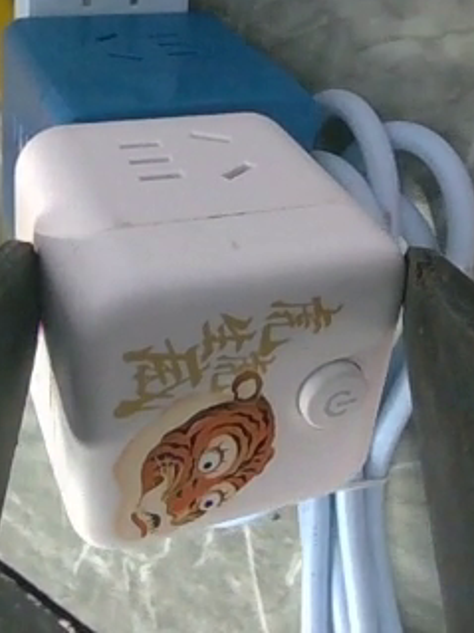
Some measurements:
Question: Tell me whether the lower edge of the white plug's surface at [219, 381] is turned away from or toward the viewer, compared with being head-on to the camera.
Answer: Away.

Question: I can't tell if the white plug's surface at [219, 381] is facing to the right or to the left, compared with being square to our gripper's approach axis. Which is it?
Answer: Right.

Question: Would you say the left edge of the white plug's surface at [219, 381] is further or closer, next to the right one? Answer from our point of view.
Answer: Closer.

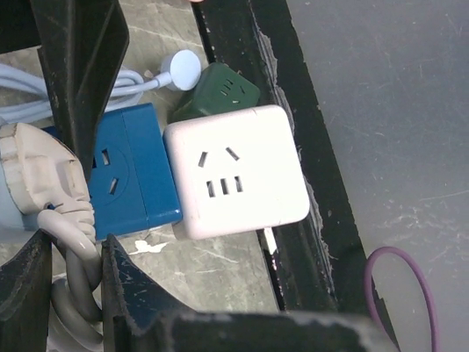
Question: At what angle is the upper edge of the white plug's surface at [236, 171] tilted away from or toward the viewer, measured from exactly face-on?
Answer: 8° away.

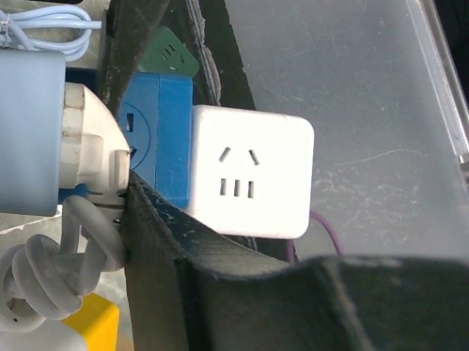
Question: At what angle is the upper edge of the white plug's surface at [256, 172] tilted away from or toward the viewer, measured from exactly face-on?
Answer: 5° toward.

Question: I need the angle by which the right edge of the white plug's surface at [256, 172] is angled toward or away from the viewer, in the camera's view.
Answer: 27° away.

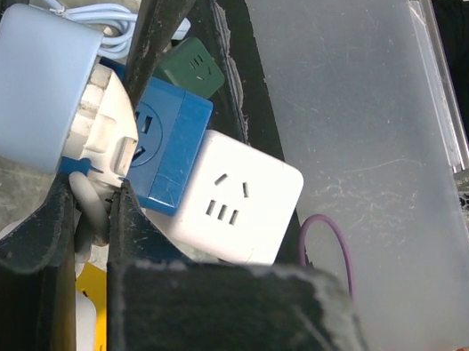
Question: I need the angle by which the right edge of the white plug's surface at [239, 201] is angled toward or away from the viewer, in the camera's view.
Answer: 26° away.

